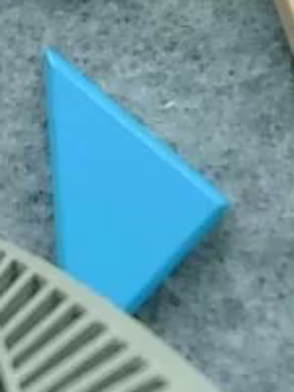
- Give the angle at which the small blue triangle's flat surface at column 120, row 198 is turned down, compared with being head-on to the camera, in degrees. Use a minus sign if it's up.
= 0
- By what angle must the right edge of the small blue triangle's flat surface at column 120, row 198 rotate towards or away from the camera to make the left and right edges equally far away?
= turn it 2° away from the camera
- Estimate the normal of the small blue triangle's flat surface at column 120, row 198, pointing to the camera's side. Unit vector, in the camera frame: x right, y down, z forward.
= [-0.01, -0.01, -1.00]
